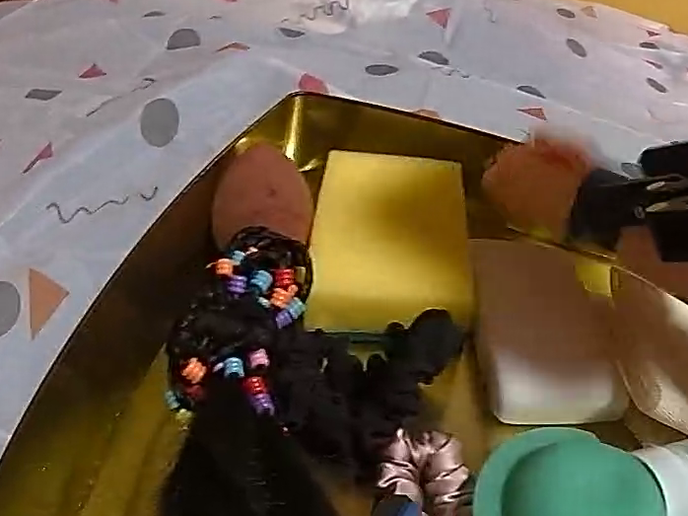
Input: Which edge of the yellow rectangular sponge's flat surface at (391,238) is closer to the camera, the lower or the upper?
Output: Lower
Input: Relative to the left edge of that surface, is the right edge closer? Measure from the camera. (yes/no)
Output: No
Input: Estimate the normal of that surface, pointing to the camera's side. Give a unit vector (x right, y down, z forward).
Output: [0.10, -0.71, -0.70]
